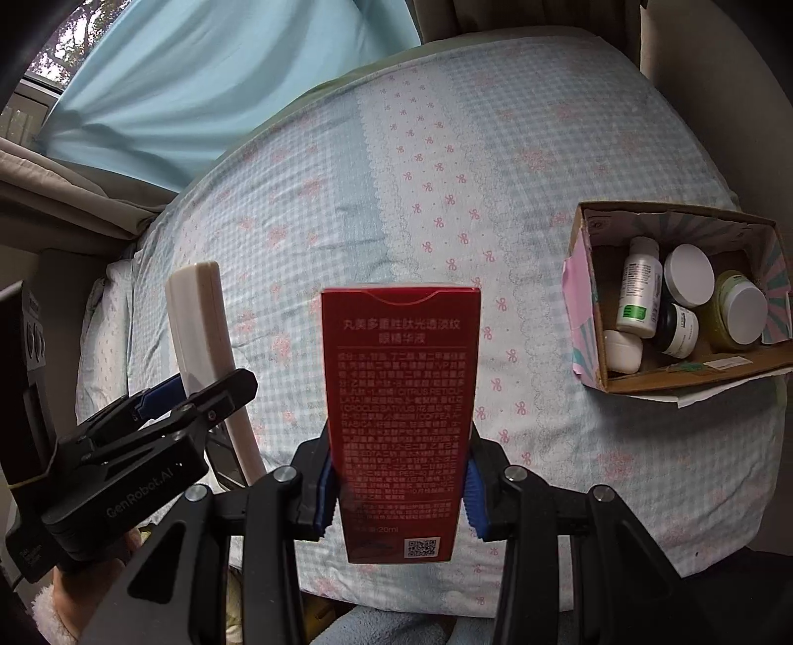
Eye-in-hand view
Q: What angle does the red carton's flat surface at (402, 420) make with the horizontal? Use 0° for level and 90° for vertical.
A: 27°
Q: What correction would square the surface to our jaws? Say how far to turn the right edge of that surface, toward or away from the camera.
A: turn it toward the camera by 1°
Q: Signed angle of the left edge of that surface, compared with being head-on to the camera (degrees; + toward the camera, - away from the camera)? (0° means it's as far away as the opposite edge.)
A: 2
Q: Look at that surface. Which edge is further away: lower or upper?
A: lower
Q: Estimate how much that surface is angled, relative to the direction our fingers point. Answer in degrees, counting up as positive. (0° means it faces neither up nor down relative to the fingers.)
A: 4
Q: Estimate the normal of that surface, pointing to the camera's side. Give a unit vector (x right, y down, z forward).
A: (0.01, 0.13, -0.99)
